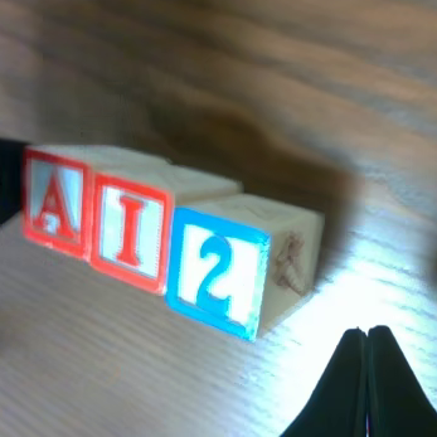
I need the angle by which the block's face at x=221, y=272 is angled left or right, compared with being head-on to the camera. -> 39 deg left
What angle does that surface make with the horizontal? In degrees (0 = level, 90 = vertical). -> 1 deg
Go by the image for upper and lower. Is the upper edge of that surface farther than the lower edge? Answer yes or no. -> no
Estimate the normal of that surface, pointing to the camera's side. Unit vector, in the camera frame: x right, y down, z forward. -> [-0.62, 0.15, -0.77]
